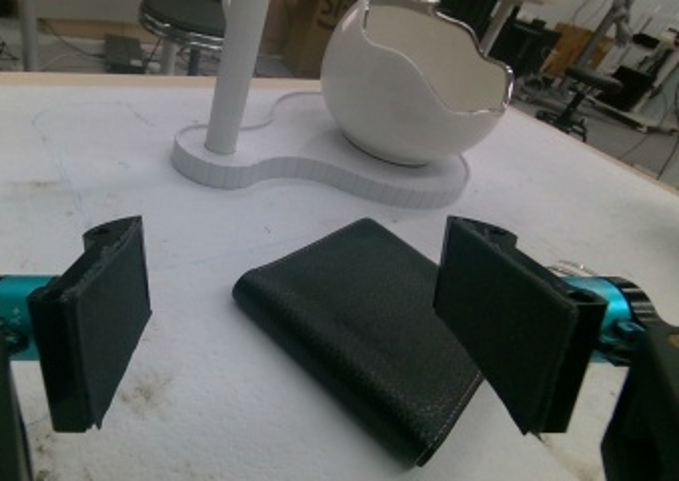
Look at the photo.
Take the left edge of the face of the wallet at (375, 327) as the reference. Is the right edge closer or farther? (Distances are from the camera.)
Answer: farther
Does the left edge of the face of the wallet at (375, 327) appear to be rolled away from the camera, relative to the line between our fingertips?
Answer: no
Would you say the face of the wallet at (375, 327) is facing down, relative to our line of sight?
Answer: no
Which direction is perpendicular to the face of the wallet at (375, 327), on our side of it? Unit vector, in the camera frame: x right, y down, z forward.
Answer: [0.33, -0.76, -0.55]
